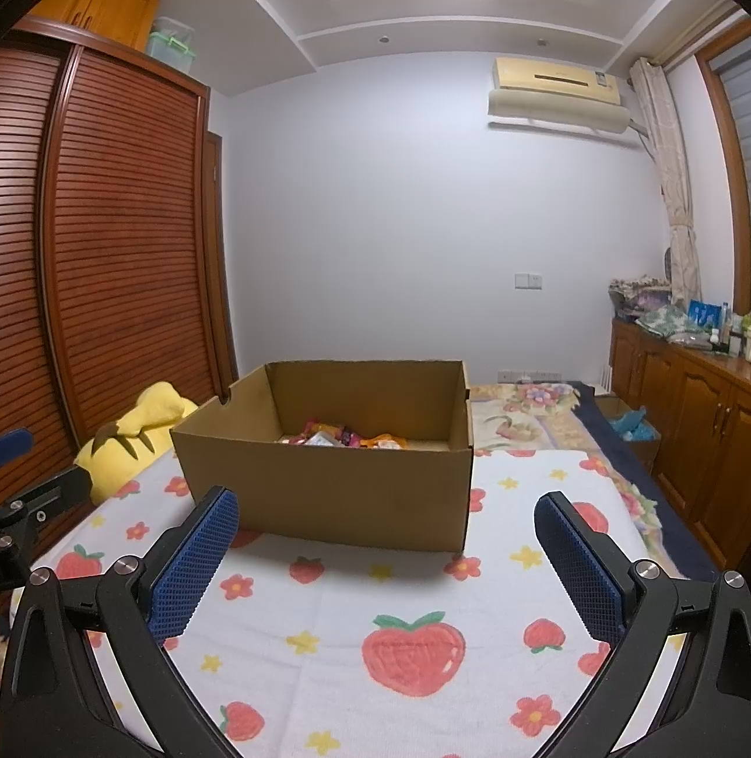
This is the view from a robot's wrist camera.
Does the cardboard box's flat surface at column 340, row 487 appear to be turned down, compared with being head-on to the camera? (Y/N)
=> Y
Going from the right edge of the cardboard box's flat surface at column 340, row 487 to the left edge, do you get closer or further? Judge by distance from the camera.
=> further
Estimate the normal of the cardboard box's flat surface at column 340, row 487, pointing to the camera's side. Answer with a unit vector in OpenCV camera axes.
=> (-0.19, 0.38, -0.90)
